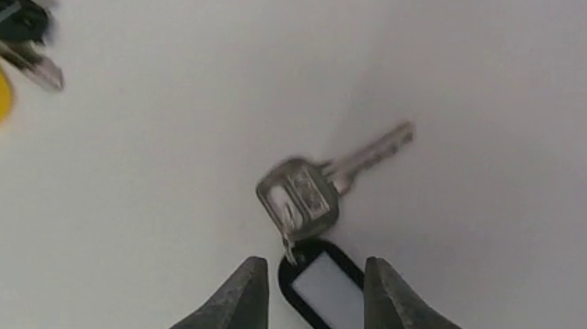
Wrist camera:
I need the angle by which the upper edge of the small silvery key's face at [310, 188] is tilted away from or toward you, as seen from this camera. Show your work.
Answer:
Normal (right, down, forward): x=-0.02, y=-0.27, z=-0.96
Result: 13 degrees away from me
